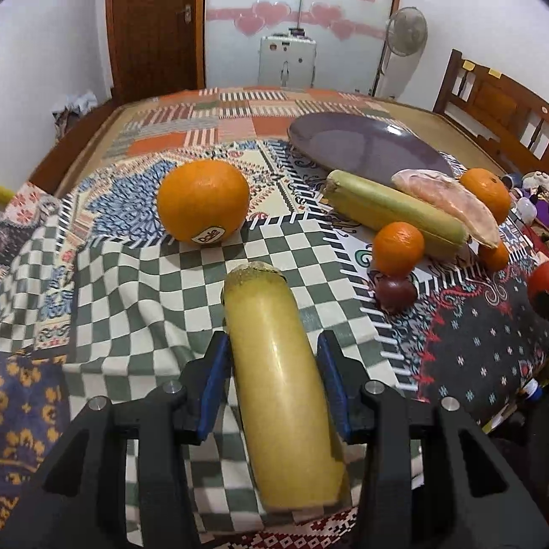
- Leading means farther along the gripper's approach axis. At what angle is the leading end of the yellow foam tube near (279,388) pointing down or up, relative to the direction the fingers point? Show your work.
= Ends: upper (248,263); lower (313,508)
Axis, lower to upper (right, down, forward): [-0.23, -0.74, 0.64]
Fingers: [0.00, -0.27, 0.96]
Result: Up by 33°.
